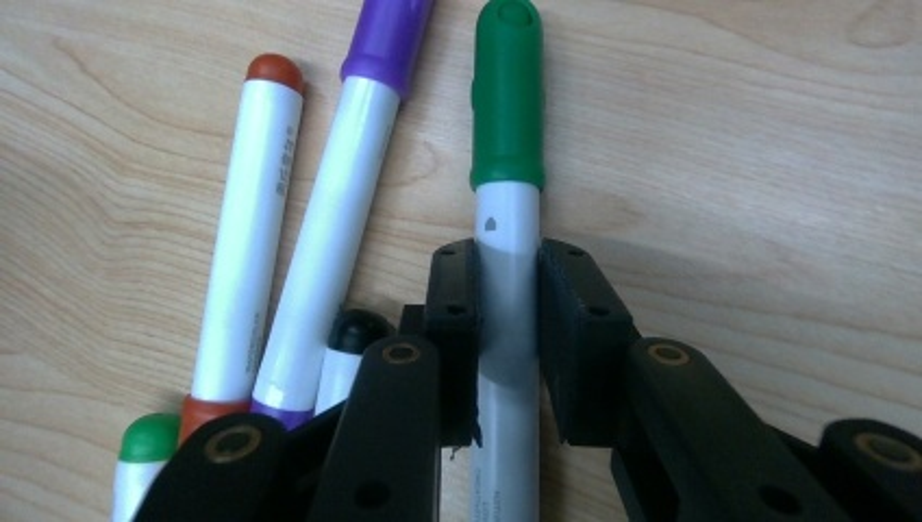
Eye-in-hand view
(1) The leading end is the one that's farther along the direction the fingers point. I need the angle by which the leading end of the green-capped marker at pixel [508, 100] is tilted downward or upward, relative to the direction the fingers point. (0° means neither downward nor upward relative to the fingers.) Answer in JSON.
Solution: {"direction": "up", "degrees": 67}
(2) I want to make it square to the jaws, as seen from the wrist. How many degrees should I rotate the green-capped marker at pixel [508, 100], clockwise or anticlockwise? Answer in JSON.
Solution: {"turn": "anticlockwise", "degrees": 5}
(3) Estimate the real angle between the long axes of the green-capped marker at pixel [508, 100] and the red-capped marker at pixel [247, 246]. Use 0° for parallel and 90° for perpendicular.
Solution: 1°
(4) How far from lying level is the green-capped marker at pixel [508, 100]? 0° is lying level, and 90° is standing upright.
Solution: 0°
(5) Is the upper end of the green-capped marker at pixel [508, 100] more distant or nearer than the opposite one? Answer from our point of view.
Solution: more distant
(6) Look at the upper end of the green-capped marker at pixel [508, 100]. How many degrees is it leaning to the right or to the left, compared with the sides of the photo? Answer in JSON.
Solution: {"direction": "right", "degrees": 4}
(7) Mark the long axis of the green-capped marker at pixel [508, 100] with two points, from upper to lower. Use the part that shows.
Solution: [516, 0] and [501, 189]
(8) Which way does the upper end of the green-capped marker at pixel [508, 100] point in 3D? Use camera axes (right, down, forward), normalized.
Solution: x=0.08, y=-0.99, z=0.08
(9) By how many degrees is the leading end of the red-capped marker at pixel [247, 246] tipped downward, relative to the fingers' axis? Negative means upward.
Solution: -66
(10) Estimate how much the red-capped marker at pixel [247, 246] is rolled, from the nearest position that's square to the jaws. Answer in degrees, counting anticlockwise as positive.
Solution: -6
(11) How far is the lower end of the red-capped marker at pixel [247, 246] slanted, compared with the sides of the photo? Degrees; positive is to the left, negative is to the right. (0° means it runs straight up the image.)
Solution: 8
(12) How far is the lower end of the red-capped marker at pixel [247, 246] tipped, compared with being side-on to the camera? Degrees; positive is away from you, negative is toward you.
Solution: -5
